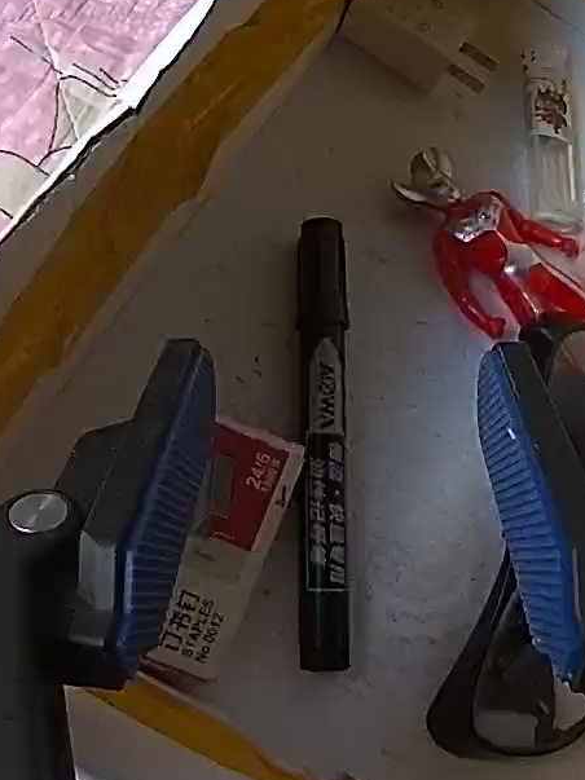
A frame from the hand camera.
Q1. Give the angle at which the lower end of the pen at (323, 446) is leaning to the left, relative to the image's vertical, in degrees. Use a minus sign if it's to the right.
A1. -1

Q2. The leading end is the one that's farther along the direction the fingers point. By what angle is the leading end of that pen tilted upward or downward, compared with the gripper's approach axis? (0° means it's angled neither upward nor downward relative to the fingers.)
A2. upward by 45°

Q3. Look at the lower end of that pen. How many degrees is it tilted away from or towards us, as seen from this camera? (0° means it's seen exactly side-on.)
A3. towards us by 9°

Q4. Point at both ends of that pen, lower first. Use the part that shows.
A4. (326, 670) and (321, 219)

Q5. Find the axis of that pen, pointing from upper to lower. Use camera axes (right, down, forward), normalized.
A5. (-0.01, 0.98, -0.21)

